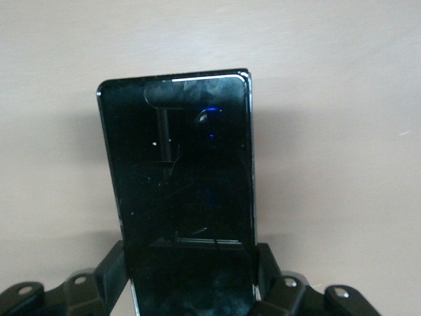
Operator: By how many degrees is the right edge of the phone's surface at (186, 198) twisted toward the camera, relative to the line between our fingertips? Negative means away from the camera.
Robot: 4
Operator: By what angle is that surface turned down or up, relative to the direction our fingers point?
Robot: 9° down.
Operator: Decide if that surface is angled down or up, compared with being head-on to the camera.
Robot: Down.
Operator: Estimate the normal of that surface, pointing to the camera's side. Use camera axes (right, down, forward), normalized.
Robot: (-0.06, 0.26, -0.96)
